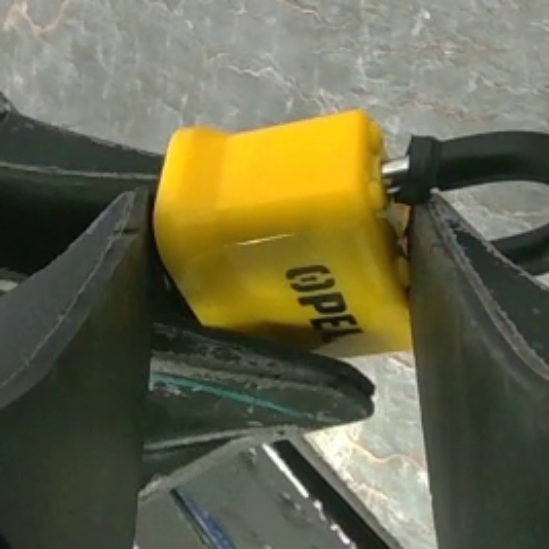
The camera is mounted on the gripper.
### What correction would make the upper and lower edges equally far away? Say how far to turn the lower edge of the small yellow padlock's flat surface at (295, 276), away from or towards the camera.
turn it towards the camera by 47 deg

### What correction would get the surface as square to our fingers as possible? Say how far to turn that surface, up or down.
turn it down by 14 deg

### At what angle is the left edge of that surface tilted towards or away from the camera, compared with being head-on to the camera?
away by 4 deg

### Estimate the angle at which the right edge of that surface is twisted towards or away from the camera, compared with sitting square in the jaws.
towards by 3 deg

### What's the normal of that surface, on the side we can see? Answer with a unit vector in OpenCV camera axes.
(-0.07, 0.73, -0.68)

